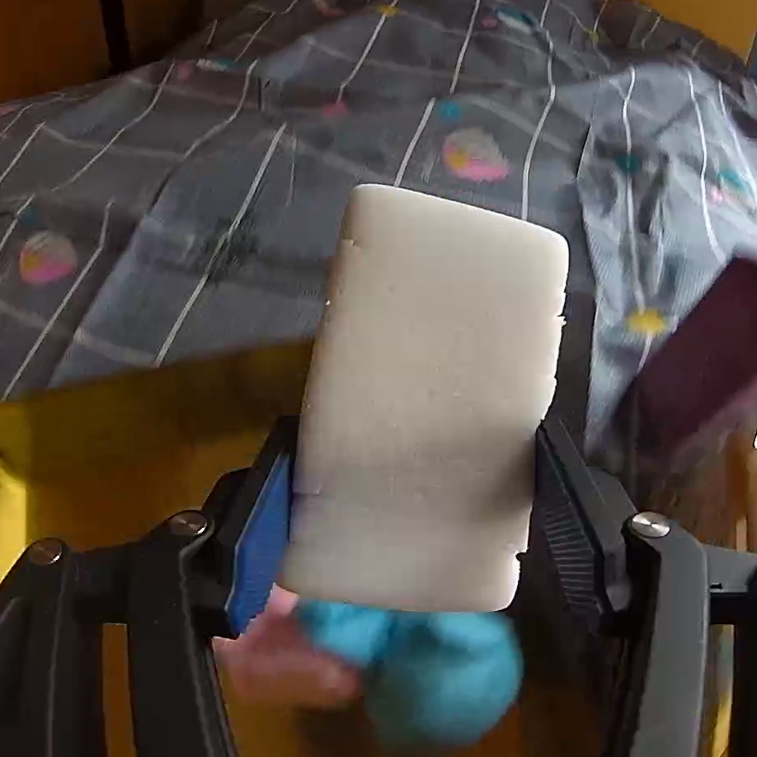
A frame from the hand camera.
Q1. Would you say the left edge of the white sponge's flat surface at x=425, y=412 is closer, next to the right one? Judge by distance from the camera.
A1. Yes

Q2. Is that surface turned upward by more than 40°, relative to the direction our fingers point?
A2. No

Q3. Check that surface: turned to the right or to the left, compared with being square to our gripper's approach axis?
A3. Right

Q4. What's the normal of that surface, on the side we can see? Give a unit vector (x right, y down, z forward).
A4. x=0.09, y=-0.05, z=-0.99

